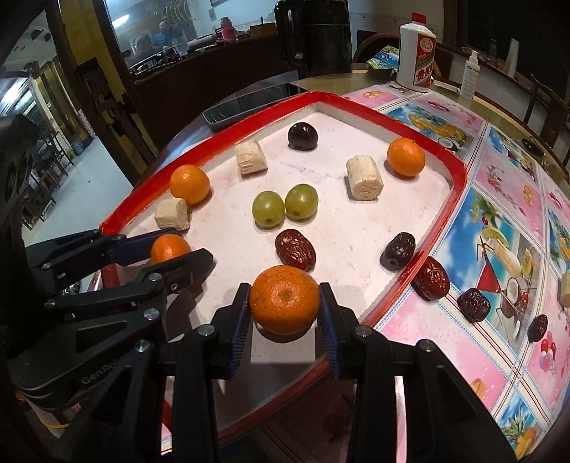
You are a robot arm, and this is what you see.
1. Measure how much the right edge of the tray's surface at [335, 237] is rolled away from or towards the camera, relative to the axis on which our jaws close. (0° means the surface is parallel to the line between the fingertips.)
Towards by 7 deg
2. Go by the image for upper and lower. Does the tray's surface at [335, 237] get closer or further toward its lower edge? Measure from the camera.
Closer
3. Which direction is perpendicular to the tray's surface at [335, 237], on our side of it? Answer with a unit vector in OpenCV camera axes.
[-0.11, -0.54, -0.83]
